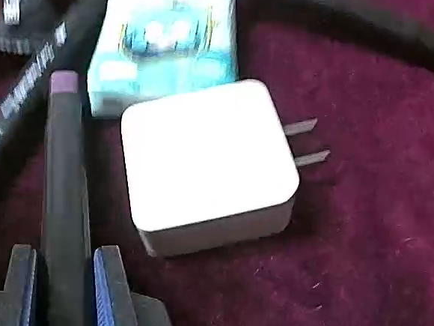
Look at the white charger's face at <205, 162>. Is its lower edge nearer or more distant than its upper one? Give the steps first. Normal (right, down, forward): (-0.05, -0.52, -0.85)
Result: nearer
